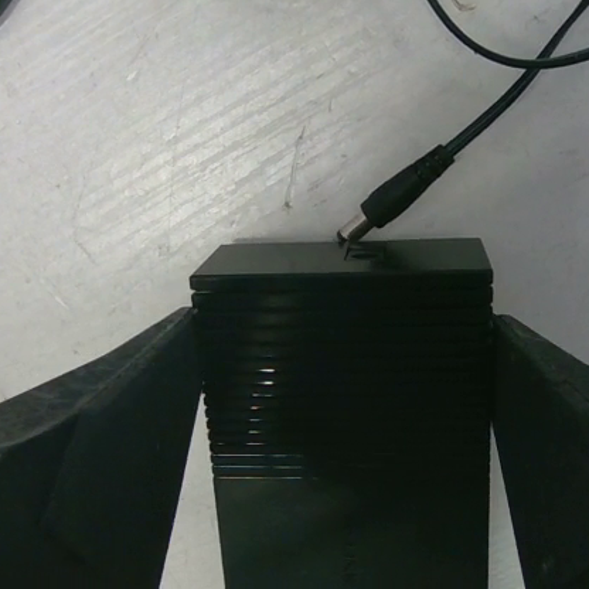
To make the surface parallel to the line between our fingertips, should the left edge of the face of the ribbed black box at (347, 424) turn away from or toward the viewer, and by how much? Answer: turn it toward the viewer by 5 deg
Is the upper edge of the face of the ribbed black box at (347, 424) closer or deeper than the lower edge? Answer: closer
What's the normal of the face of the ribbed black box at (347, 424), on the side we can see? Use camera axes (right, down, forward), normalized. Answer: [-0.17, 0.27, -0.95]
